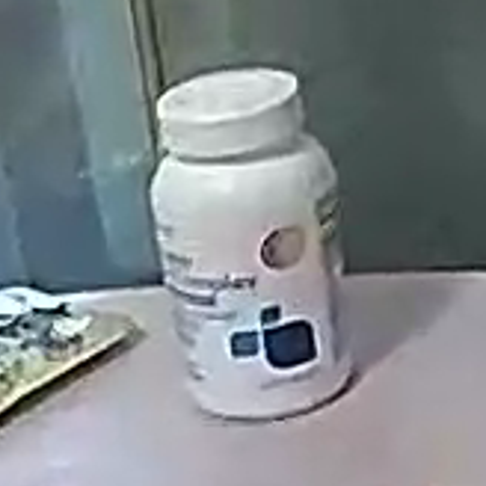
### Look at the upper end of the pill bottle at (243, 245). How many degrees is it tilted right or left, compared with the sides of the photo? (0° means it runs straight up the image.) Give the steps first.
Ends: upper (222, 69); lower (266, 423)
Result: Left by 7°

